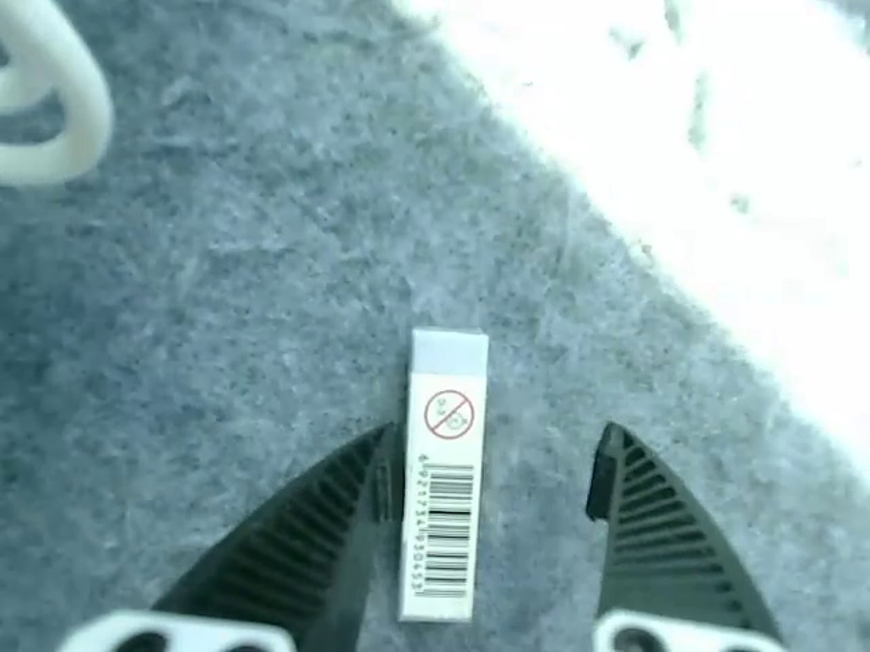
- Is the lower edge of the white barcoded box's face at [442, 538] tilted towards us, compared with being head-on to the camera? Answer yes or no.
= no
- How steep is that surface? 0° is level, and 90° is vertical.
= 6°
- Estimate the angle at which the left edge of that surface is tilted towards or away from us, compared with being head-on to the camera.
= towards by 6°
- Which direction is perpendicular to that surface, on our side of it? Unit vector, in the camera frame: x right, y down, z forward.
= (0.09, 0.16, -0.98)
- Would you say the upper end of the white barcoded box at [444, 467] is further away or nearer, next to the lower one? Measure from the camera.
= nearer
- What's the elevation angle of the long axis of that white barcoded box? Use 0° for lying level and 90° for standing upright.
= 1°
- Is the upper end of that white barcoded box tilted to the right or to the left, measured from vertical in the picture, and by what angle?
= right by 4°
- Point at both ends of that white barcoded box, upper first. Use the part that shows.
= [453, 330] and [434, 621]
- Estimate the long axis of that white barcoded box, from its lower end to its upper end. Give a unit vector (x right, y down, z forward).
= (0.06, -0.99, -0.09)
